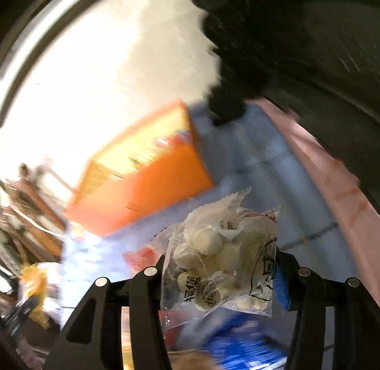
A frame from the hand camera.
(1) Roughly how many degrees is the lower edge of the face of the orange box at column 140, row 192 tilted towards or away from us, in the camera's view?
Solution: away by 46°
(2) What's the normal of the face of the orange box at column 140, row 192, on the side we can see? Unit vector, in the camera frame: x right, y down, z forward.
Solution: (0.13, 0.69, -0.71)
